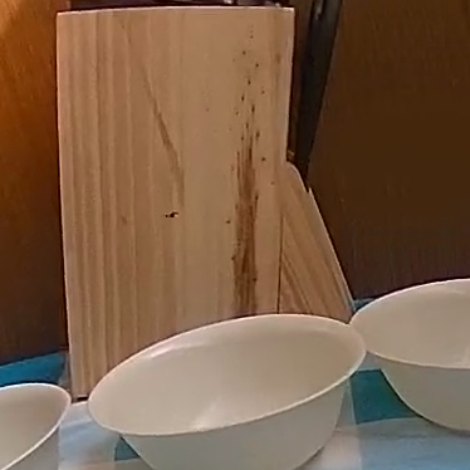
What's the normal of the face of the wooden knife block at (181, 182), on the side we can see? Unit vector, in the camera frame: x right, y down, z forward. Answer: [-0.07, 0.25, -0.97]
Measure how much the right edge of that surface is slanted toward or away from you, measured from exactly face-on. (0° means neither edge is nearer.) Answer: Toward me by 7 deg.
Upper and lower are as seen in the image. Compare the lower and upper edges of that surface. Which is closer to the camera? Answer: The upper edge.
